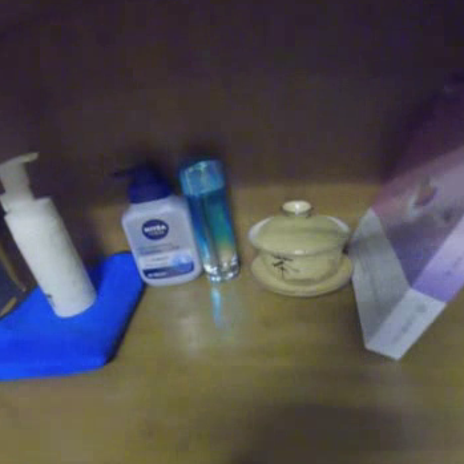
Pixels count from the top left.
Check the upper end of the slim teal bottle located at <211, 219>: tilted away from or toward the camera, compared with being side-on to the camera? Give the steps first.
Ends: upper <196, 159>; lower <225, 280>
Axis, lower to upper (right, down, forward): (-0.13, -0.82, -0.55)
Result: toward
